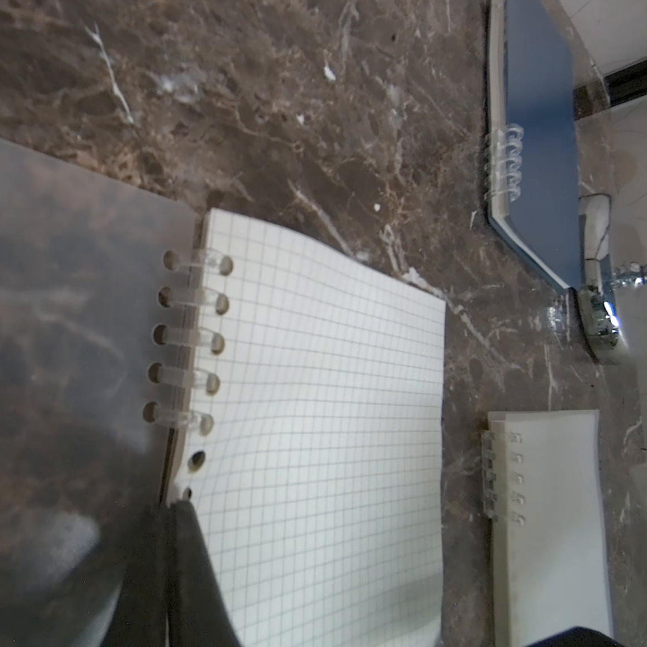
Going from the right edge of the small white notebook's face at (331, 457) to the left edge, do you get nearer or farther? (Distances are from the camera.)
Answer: Nearer
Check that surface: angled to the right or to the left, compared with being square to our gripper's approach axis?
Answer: To the right
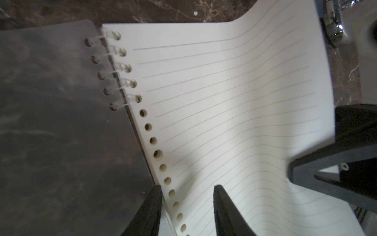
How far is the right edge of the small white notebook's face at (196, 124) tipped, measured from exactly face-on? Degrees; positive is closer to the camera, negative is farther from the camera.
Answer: -24
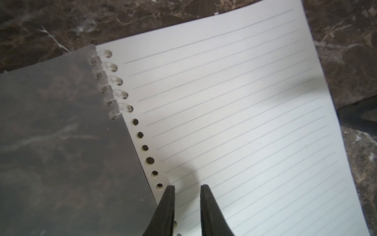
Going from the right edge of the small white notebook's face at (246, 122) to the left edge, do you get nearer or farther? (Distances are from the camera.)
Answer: Nearer
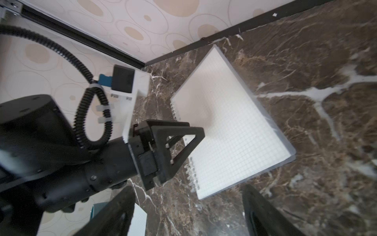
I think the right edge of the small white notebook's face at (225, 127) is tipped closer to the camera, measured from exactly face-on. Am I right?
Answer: Yes
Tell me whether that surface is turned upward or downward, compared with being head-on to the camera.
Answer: Upward
